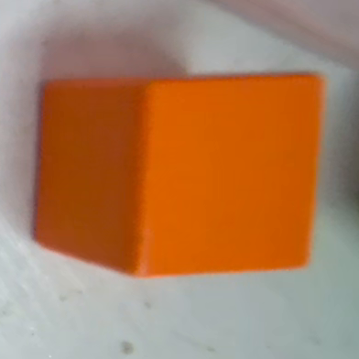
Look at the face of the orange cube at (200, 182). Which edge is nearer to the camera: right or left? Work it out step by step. Normal (right, down, forward): x=0.72, y=0.14, z=-0.68
Result: Left.
